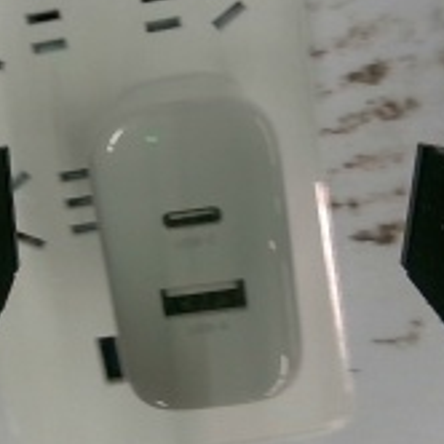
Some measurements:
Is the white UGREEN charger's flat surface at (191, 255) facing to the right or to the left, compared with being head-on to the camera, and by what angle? right by 2 deg
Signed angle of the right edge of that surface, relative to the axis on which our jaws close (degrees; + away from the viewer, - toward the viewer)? -2
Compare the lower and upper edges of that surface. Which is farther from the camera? lower
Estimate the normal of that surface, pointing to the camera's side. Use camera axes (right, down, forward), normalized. x=0.09, y=0.30, z=-0.95
